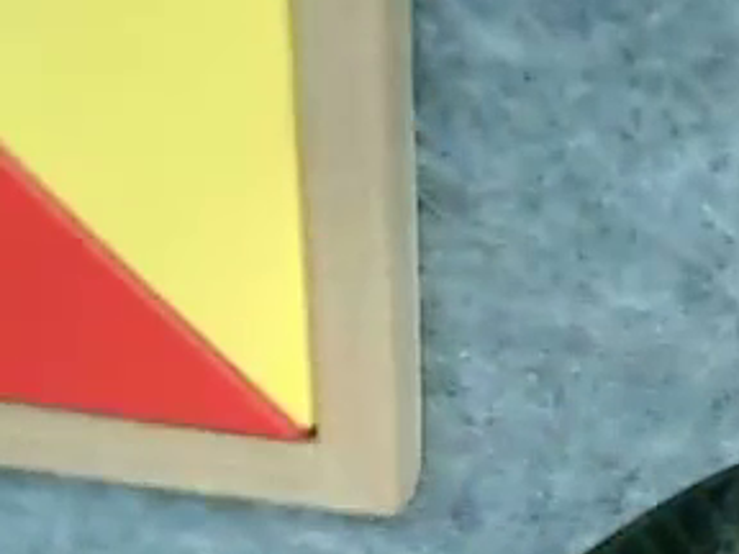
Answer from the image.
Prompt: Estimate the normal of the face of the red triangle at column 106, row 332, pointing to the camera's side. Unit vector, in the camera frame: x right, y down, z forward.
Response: x=-0.38, y=0.40, z=-0.84

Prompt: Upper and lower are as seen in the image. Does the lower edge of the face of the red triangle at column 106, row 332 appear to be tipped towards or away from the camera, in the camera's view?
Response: away

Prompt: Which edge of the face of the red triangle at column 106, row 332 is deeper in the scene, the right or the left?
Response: left

